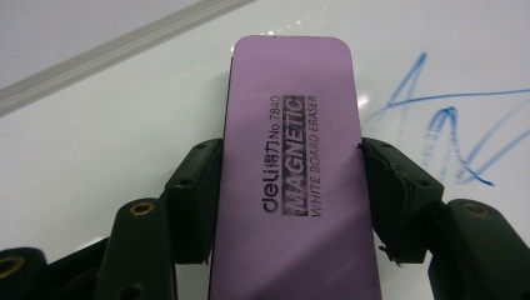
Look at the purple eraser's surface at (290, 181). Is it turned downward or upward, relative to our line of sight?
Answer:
upward
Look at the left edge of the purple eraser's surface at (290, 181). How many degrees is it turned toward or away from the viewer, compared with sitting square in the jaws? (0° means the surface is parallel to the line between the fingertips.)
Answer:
1° toward the viewer
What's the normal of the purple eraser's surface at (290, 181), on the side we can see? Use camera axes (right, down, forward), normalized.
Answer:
x=0.01, y=-0.37, z=-0.93
